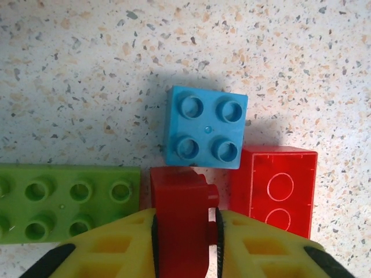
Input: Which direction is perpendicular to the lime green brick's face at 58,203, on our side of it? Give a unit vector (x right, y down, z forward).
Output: [0.18, 0.08, -0.98]
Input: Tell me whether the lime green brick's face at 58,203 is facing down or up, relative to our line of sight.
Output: Down
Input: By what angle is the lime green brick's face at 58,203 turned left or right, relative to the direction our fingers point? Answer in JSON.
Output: {"direction": "right", "degrees": 13}
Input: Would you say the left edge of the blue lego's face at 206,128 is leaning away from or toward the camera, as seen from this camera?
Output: Toward
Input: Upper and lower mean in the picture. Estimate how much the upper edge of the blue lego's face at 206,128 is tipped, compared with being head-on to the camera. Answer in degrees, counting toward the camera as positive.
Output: 2
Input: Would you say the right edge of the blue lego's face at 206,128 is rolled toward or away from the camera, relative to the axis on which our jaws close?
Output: Away
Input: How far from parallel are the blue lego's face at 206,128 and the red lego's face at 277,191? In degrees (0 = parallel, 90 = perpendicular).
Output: 5°
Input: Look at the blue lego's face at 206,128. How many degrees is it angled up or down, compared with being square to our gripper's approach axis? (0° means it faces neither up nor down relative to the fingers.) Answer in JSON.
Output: {"direction": "up", "degrees": 23}
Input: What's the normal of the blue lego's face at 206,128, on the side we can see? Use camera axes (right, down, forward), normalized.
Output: [0.15, 0.08, -0.99]
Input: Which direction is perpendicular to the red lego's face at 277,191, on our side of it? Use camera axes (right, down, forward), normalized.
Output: [0.09, 0.15, -0.98]
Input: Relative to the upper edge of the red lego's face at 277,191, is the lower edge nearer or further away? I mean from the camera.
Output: Further away
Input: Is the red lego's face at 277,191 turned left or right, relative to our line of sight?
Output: Right
